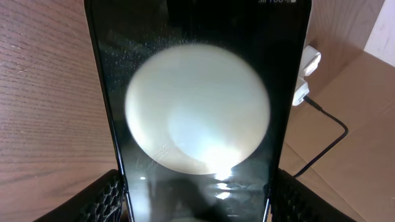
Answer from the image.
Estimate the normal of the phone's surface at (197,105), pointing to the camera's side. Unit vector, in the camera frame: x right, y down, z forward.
x=-0.04, y=0.41, z=-0.91

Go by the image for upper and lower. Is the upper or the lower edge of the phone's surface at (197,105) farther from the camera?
Lower.

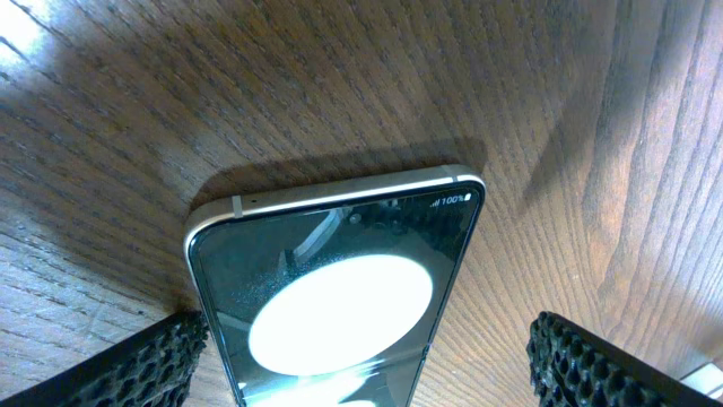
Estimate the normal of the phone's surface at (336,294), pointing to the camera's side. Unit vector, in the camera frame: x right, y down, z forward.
x=0.34, y=0.60, z=-0.72

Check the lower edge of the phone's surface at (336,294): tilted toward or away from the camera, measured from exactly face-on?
Away.

